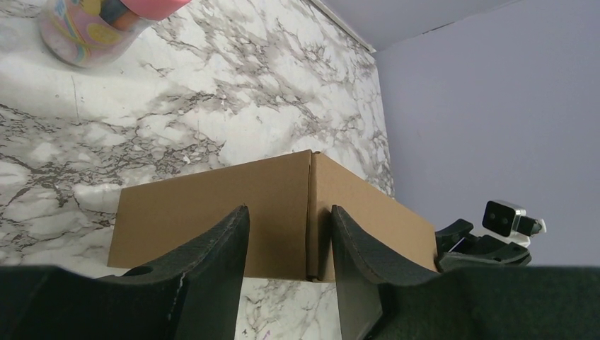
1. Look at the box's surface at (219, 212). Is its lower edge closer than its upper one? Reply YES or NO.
YES
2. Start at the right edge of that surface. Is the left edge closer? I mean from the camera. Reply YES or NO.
NO
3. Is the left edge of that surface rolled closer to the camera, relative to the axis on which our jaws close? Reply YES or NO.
NO
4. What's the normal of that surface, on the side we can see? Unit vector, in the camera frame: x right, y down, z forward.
(-0.57, -0.27, -0.78)
